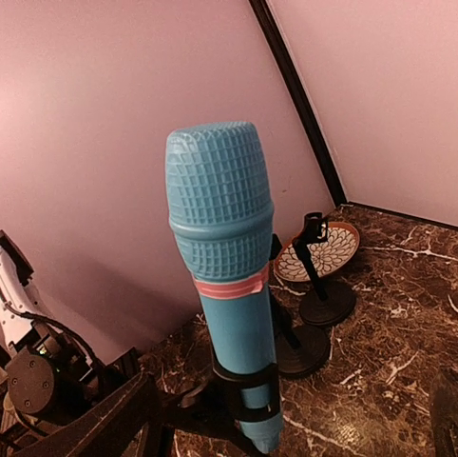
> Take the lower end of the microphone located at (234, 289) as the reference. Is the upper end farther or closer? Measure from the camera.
Closer
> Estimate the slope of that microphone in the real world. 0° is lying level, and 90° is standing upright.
70°
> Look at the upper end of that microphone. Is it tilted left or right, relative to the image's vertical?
Left
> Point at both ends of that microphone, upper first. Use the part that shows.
(211, 124) and (269, 452)
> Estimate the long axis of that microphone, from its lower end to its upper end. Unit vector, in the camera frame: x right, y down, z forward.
[-0.13, -0.89, -0.43]
